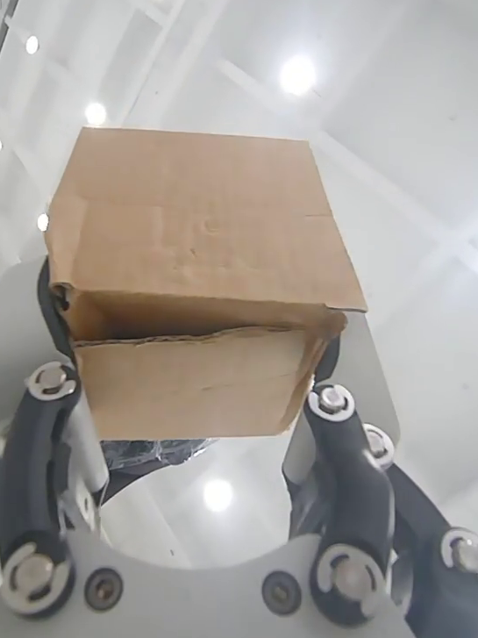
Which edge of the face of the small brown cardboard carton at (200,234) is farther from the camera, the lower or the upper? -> upper
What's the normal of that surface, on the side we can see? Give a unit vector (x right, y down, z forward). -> [0.16, -0.58, -0.80]
